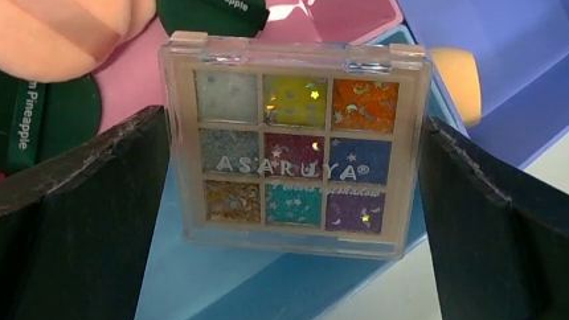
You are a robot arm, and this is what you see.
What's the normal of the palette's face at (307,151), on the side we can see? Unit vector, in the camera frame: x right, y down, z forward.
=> (-0.10, 0.54, -0.83)
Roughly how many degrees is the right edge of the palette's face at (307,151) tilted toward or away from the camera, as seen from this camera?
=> toward the camera by 4 degrees
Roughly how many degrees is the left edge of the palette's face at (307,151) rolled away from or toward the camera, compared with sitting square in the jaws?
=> away from the camera by 2 degrees
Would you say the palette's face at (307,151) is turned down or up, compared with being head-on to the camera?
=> down
